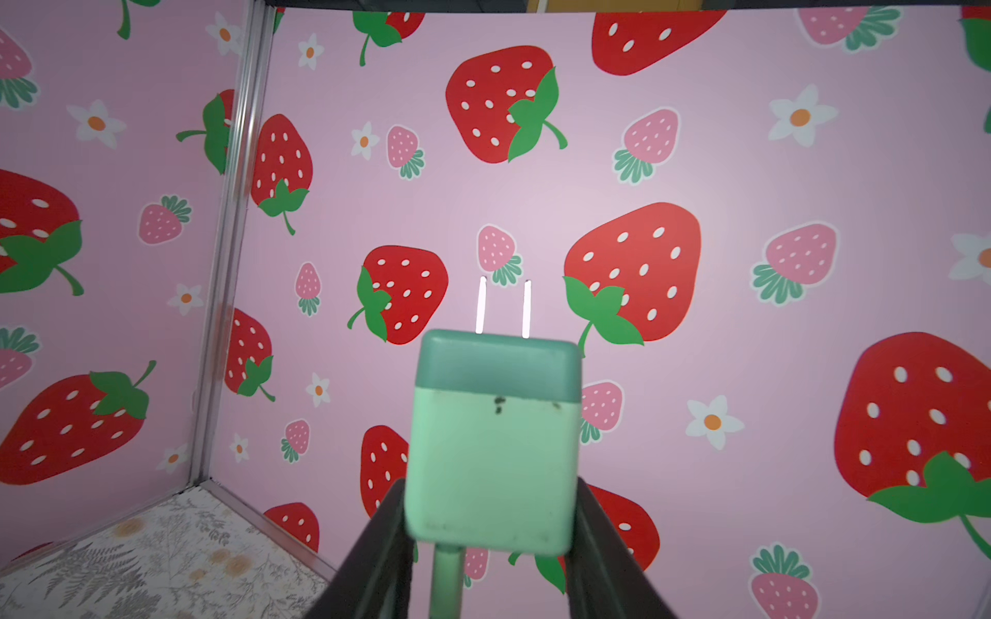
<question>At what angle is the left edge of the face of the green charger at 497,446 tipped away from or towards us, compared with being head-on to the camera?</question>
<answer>Away from us by 1°</answer>
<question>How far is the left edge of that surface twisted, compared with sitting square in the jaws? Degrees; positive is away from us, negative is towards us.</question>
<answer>3</answer>
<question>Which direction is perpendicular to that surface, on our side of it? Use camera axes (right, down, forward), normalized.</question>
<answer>[-0.03, -0.10, -0.99]</answer>
